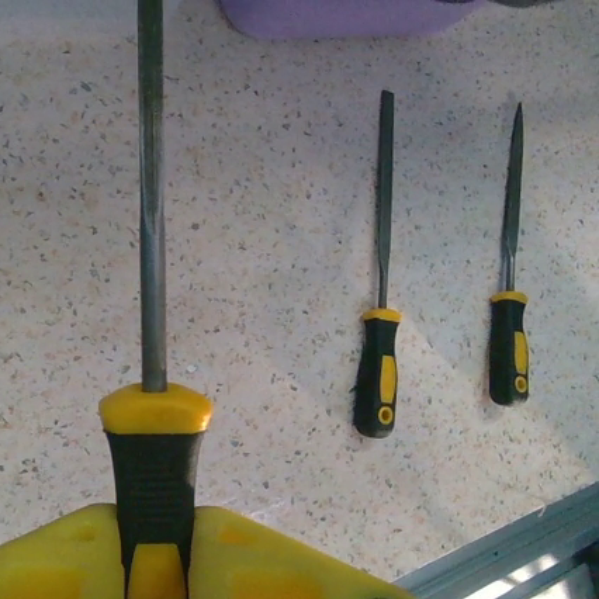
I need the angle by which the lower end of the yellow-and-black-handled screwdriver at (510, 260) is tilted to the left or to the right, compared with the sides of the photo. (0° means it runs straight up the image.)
To the left by 2 degrees

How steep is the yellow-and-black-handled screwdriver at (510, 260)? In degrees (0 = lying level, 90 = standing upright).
5 degrees

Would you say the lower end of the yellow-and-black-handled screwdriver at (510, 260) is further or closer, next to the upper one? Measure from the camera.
Closer

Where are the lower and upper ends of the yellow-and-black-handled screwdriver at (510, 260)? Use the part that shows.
(505, 405) and (516, 105)

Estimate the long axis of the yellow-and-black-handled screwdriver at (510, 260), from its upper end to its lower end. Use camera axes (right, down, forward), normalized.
x=-0.11, y=0.94, z=-0.32

